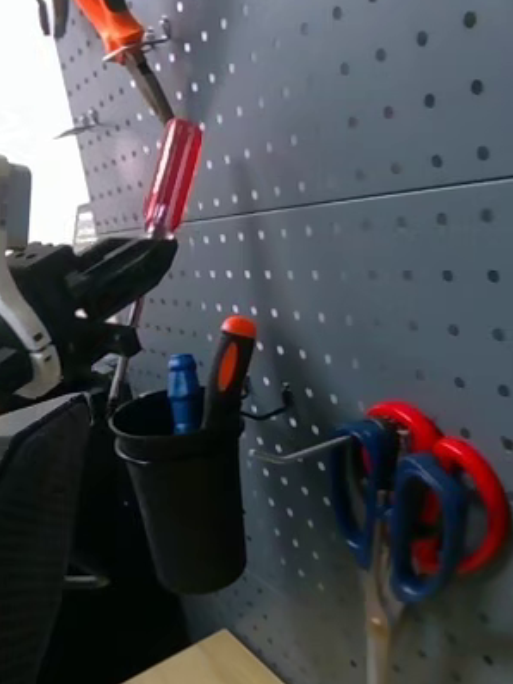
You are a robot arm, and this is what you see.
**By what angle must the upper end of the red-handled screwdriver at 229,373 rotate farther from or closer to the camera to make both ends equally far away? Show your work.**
Ends: upper 243,317; lower 214,430
Axis, lower to upper (right, down, forward): (0.25, -0.96, 0.13)
Result: turn it closer to the camera by 4 degrees

